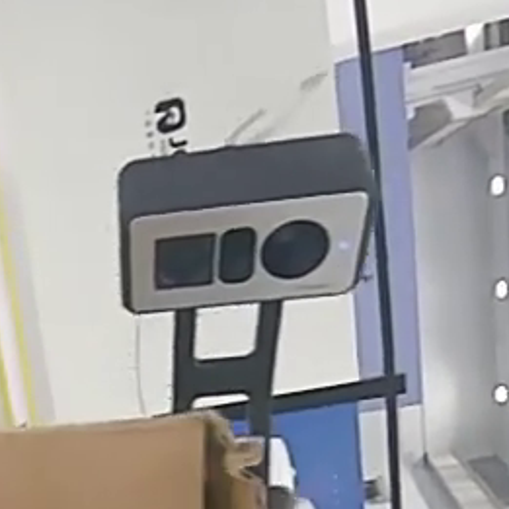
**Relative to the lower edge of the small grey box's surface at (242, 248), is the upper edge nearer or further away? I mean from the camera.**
nearer

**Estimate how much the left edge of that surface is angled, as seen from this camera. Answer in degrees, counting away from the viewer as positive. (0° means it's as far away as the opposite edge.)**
-8

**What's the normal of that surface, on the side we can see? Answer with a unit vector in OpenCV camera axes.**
(0.13, 0.52, -0.85)

